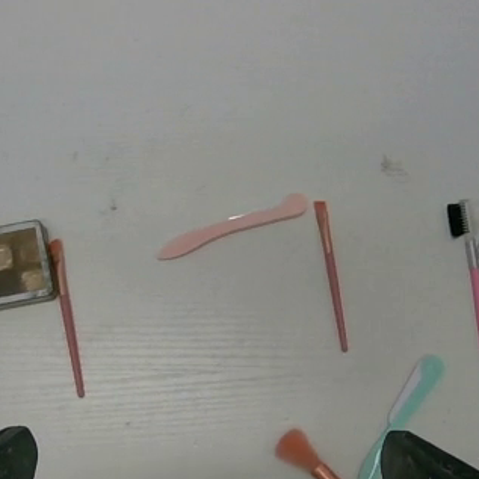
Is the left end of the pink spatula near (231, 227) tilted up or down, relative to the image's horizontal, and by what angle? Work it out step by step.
Ends: left (155, 252); right (309, 203)
Result: 18 degrees down
